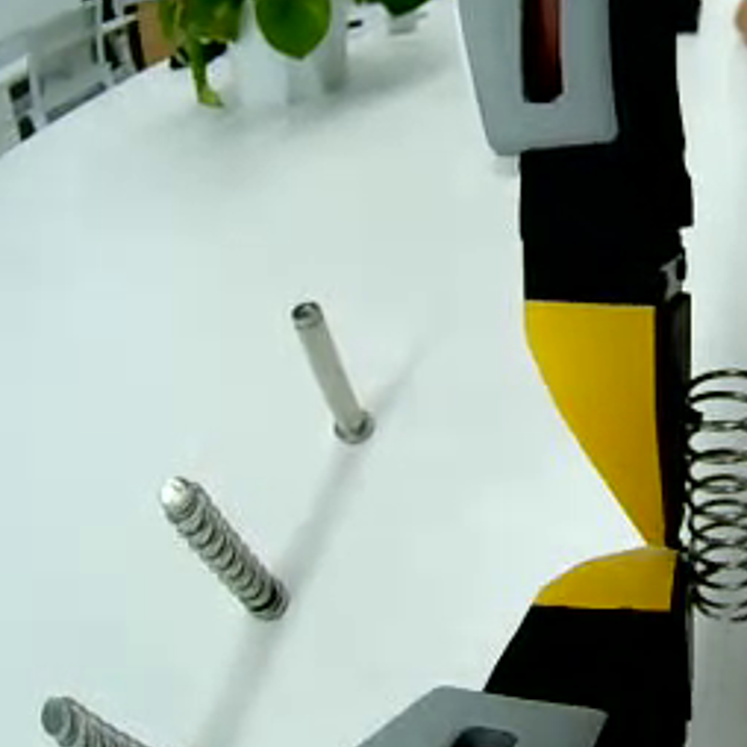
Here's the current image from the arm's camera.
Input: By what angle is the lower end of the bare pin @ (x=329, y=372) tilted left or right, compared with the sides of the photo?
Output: right by 23°
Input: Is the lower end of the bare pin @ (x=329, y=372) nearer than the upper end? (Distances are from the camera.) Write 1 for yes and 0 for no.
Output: 0
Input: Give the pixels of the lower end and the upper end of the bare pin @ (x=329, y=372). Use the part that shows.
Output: (x=360, y=440) and (x=301, y=302)
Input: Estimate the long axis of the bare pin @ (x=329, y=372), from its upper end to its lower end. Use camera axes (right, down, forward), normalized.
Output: x=0.28, y=0.72, z=0.64
